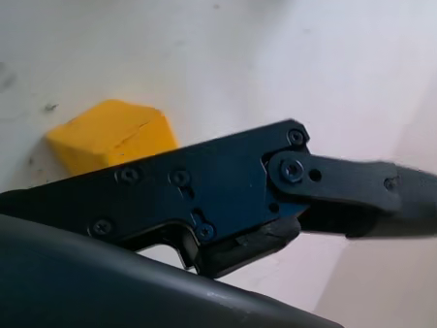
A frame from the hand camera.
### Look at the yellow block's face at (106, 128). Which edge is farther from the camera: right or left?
The left edge.

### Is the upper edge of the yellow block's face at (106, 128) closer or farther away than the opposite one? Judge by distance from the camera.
Farther away.

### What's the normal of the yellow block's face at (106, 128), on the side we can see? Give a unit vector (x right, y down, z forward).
x=-0.23, y=-0.78, z=-0.58

